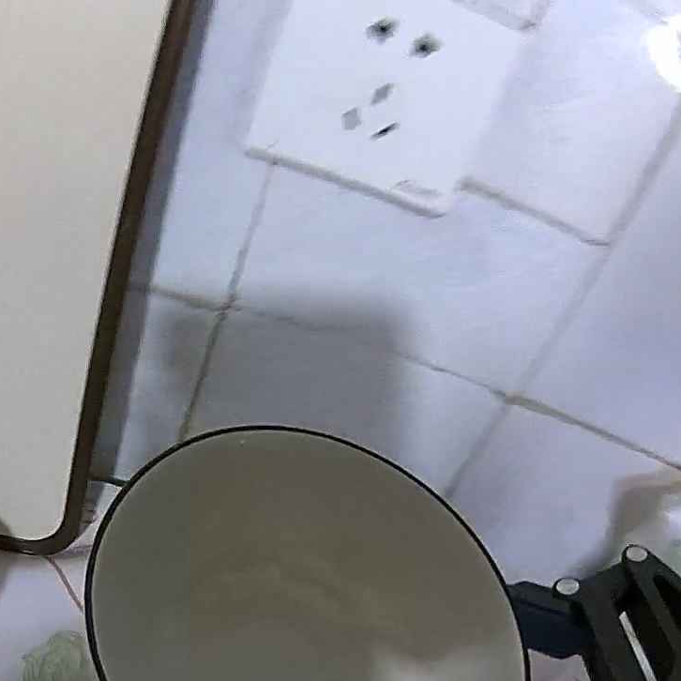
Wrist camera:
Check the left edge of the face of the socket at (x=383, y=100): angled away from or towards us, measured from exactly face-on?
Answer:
towards
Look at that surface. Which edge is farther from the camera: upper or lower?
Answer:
the lower edge
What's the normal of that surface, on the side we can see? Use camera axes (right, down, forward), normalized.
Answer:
(0.08, 0.53, -0.84)
